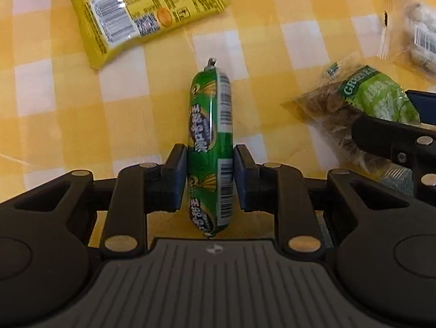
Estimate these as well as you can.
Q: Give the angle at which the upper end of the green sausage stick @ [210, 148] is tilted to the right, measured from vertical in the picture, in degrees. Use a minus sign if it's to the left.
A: 0
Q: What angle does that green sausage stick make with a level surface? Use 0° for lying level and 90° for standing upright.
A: 0 degrees
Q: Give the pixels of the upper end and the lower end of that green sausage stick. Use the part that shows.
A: [210, 58] and [209, 237]
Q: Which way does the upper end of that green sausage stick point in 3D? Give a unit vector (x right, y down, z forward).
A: x=0.00, y=-1.00, z=-0.03
